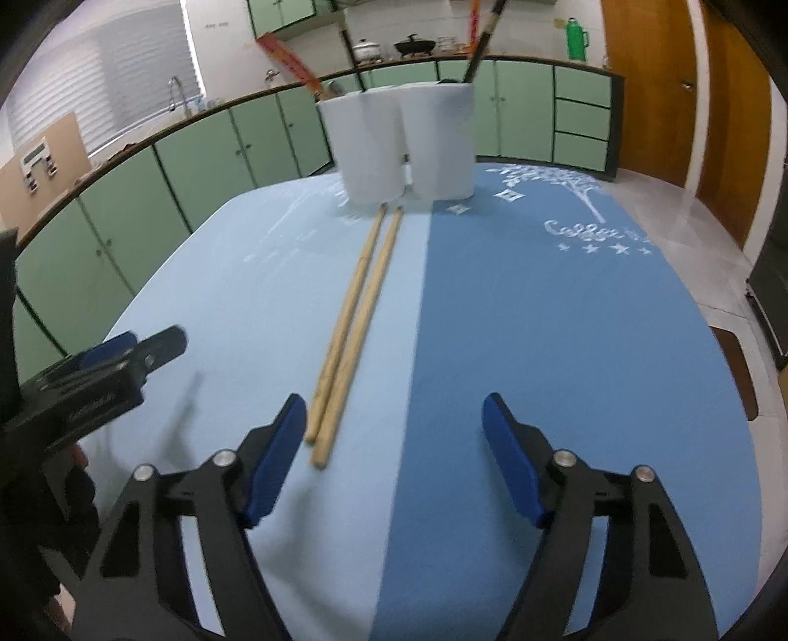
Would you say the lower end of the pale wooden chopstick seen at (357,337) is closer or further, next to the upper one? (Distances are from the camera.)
Closer.
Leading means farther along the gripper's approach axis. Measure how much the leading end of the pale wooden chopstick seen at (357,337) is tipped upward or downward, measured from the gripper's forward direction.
33° upward.
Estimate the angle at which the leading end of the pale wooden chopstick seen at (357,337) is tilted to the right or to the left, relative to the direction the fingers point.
12° to the right.
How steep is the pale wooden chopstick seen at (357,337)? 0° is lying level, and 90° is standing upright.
0°.
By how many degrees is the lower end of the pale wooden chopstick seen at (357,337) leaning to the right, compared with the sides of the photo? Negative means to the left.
-18
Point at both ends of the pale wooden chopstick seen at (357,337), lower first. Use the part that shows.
(317,468) and (401,207)
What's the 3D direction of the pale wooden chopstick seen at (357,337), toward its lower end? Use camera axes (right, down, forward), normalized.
x=-0.17, y=0.73, z=-0.66
